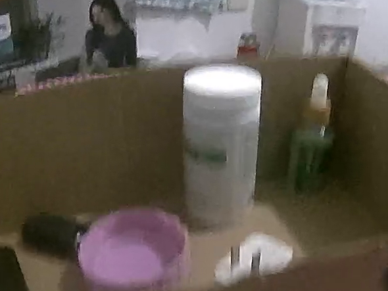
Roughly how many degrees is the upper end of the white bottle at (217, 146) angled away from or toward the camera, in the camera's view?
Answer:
26 deg toward
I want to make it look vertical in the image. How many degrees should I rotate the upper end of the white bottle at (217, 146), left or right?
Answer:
Turn it 1 deg right
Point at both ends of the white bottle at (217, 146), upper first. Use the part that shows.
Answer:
(217, 64) and (219, 229)
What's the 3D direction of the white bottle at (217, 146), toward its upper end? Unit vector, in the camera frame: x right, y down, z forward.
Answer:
x=-0.04, y=-0.91, z=-0.42
